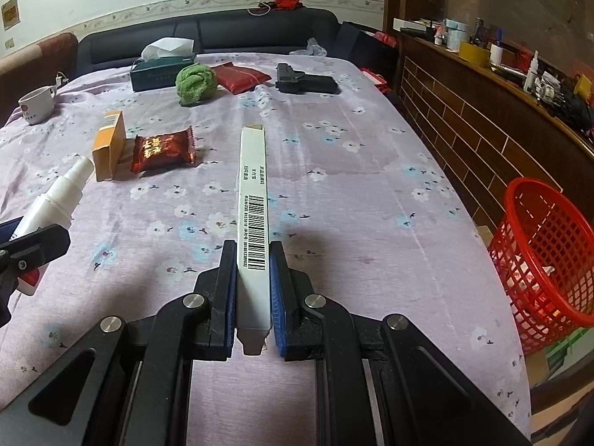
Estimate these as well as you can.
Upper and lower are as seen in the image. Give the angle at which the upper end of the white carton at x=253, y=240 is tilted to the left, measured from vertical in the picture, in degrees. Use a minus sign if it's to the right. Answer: 1
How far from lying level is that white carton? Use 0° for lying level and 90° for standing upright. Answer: 12 degrees.
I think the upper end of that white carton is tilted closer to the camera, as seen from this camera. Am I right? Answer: Nope.
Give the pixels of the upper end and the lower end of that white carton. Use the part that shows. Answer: x=251, y=125 and x=254, y=354
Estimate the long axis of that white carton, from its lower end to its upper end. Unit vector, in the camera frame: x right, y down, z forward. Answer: x=-0.10, y=-0.87, z=0.49
